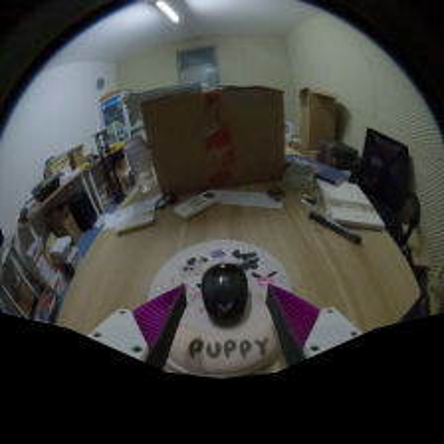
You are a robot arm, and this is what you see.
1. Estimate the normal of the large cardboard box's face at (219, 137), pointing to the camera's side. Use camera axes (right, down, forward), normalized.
x=0.15, y=0.58, z=-0.80
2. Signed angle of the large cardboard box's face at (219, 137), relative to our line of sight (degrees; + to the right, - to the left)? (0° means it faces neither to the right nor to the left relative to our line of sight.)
8
